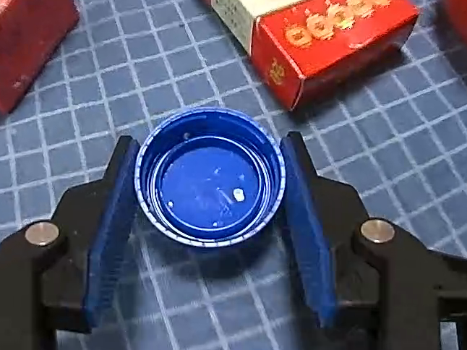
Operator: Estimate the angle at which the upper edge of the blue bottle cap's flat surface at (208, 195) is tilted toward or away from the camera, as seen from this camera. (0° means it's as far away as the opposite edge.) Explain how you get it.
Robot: Normal (right, down, forward): x=0.00, y=-0.35, z=-0.94
Result: 18° away from the camera.
